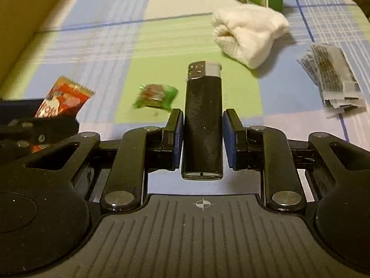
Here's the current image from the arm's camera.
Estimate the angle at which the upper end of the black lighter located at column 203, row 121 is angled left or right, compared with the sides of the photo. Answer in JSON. {"direction": "right", "degrees": 3}
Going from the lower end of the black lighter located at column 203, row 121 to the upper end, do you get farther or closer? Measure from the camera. farther
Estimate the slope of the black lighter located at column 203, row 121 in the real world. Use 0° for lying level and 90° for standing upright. 1°
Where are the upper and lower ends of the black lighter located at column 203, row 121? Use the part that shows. column 206, row 61 and column 200, row 180
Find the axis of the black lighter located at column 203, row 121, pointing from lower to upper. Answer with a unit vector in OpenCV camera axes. [0.08, -0.88, 0.47]
